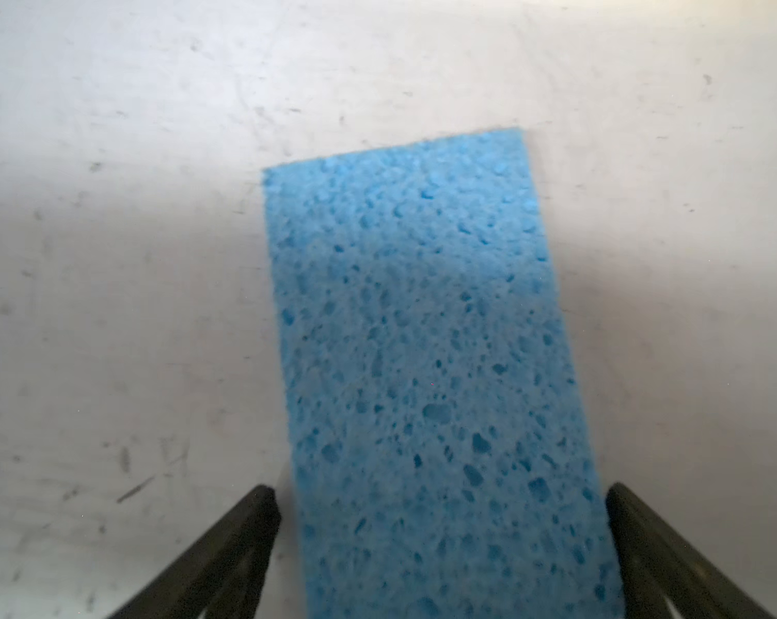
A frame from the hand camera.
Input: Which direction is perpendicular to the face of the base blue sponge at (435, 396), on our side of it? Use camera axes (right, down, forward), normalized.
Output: [-0.15, -0.12, -0.98]
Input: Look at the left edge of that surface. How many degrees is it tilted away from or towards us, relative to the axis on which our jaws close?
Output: Away from us by 2°
